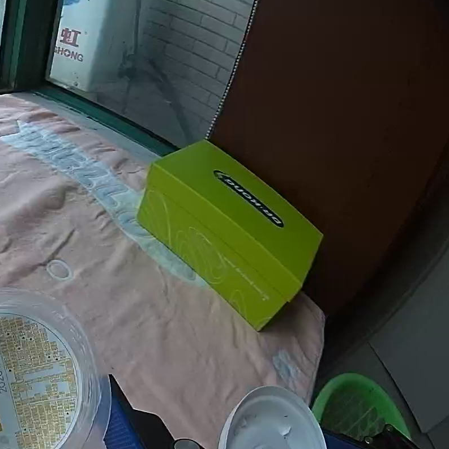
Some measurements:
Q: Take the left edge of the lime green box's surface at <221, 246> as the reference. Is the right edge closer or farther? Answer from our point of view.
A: Closer.
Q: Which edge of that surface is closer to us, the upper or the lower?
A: Upper.
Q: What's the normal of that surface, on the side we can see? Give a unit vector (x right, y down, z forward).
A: [-0.42, 0.34, -0.84]
